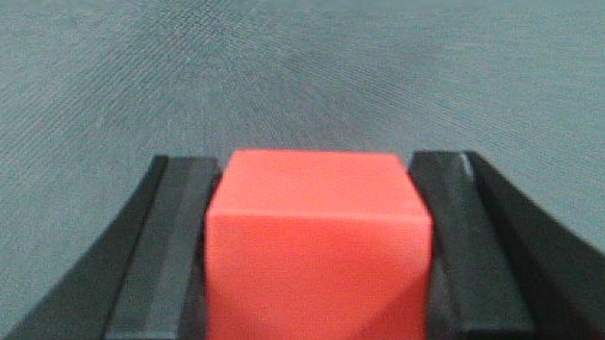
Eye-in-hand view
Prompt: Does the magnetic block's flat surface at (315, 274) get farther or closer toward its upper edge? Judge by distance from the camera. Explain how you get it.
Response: Normal (right, down, forward): [-0.04, 0.43, -0.90]
Result: closer

